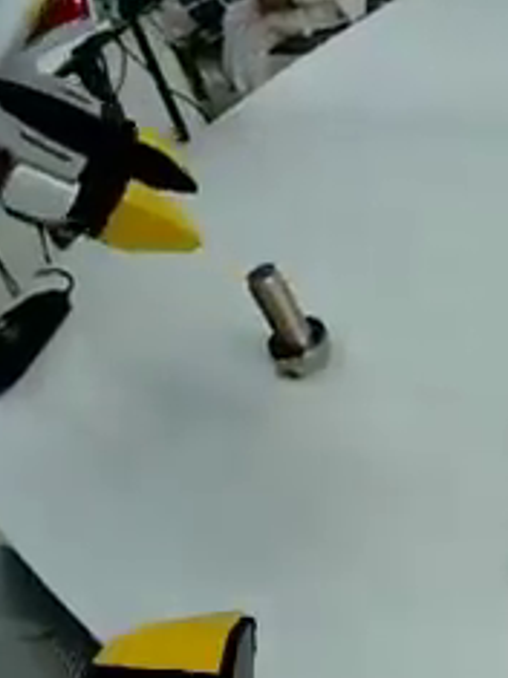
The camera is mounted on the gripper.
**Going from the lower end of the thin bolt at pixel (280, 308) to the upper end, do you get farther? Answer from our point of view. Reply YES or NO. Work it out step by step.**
Ends: upper (256, 267); lower (304, 349)
Axis, lower to upper (right, down, forward): x=-0.46, y=-0.71, z=-0.54
Result: NO

